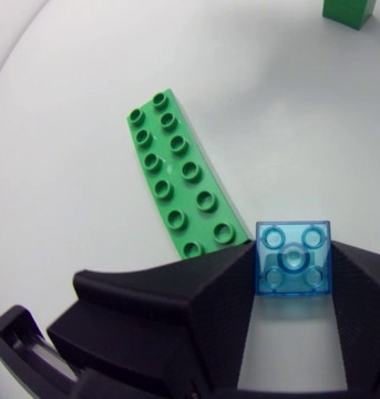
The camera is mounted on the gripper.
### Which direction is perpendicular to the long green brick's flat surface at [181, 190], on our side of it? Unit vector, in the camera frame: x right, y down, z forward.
(-0.34, -0.22, -0.91)

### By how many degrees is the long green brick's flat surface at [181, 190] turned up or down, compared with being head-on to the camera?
up by 16 degrees

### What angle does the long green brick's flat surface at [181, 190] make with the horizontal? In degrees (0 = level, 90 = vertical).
3 degrees

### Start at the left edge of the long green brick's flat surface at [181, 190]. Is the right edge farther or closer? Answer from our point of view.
closer

